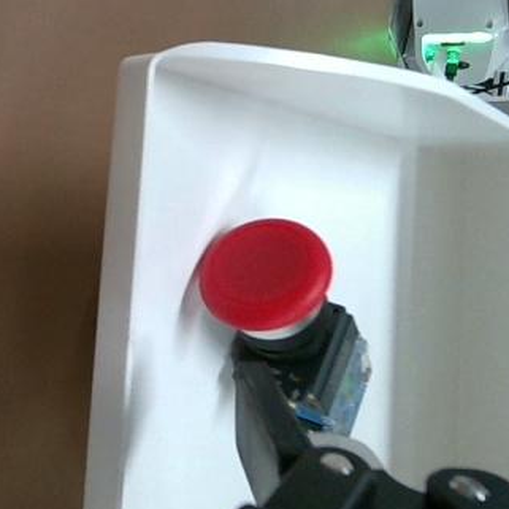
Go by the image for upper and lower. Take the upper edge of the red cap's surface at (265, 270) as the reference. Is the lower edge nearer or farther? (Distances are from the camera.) Nearer.
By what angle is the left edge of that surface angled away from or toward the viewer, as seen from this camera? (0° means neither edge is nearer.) 11 degrees away from the viewer.
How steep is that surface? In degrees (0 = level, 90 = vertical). 79 degrees.
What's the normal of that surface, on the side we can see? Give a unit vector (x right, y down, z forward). (-0.19, -0.45, -0.87)
